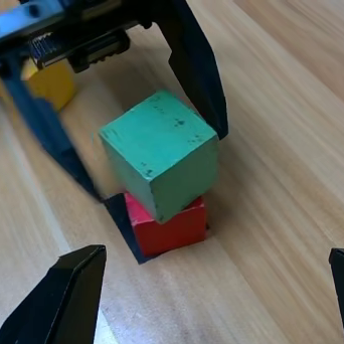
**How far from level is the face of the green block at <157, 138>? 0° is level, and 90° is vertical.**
2 deg

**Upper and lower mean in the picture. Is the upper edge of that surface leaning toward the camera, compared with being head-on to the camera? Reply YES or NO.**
NO

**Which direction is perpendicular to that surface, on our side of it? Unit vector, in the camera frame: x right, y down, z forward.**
[-0.12, -0.61, -0.78]

